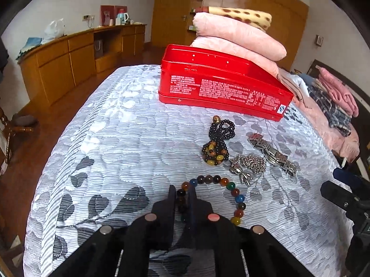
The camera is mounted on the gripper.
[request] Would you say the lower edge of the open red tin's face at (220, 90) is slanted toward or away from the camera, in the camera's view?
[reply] away
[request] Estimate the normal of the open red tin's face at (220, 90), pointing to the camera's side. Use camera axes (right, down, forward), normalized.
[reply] (0.05, 0.69, -0.72)
